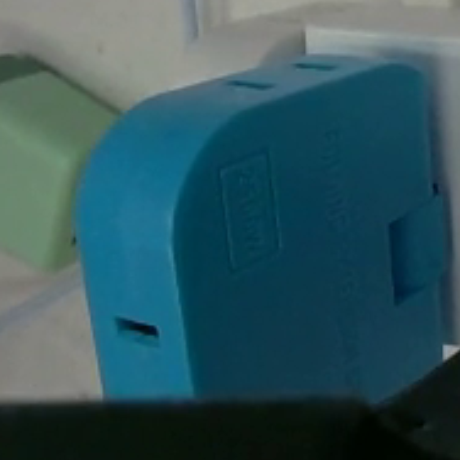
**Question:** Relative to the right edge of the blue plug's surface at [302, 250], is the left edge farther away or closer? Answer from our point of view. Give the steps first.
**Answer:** Normal (right, down, forward): [0.69, 0.13, -0.71]
Result: Closer.

